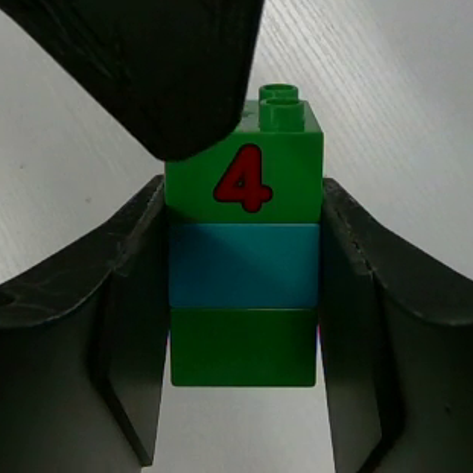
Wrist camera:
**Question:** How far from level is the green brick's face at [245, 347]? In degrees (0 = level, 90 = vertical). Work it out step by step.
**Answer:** Normal (right, down, forward): x=-0.06, y=0.45, z=-0.89
Up: x=-0.02, y=-0.01, z=-1.00
Result: 27°

